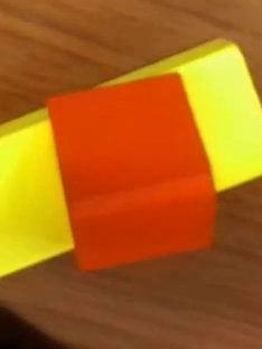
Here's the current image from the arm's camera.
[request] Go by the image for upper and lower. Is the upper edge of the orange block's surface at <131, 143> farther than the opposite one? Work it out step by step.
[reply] Normal (right, down, forward): (-0.05, -0.48, -0.88)
Result: yes
